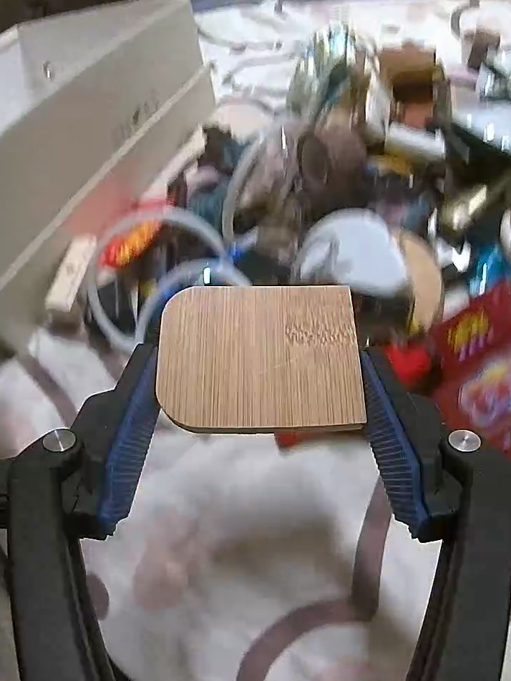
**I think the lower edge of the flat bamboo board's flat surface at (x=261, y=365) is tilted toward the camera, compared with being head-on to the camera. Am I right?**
yes

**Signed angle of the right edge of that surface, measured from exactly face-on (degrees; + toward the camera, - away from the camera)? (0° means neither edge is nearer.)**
-1

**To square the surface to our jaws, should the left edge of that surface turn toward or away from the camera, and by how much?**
0 degrees

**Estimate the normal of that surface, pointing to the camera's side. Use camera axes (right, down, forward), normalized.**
(0.00, -0.37, -0.93)

